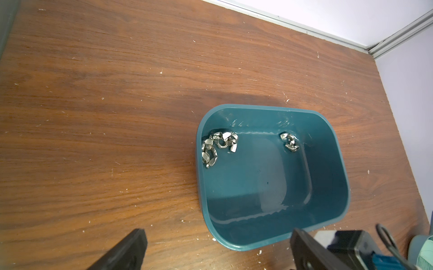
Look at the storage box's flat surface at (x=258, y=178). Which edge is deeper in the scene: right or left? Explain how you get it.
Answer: Normal (right, down, forward): (0.34, -0.29, -0.89)
Result: The right edge.
